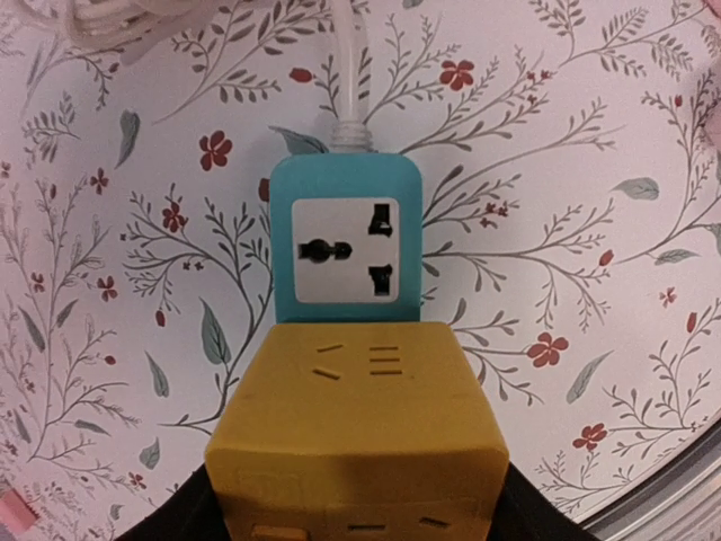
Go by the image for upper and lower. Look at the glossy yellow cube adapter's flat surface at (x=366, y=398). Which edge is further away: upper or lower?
upper
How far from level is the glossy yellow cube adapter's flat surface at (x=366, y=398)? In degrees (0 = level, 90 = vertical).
85 deg
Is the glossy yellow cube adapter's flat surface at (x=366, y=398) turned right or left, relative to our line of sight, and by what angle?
1 deg left
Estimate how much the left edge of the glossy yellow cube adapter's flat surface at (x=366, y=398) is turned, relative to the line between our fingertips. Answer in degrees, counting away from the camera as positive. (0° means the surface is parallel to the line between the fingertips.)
1
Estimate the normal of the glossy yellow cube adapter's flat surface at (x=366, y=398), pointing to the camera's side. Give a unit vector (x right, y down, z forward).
[-0.02, -0.96, -0.29]
